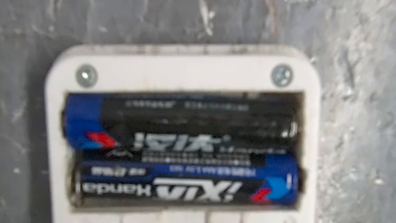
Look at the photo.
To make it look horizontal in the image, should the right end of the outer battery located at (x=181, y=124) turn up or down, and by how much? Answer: 0 deg.
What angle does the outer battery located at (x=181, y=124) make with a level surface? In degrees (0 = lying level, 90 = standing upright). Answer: 2 deg.
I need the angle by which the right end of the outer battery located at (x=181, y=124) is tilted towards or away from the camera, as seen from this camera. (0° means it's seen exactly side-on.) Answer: 3 deg away.
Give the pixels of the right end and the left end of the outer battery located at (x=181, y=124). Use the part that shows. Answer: (x=298, y=125) and (x=63, y=124)
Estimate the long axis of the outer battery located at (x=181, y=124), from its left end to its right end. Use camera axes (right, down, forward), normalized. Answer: x=1.00, y=0.01, z=0.09
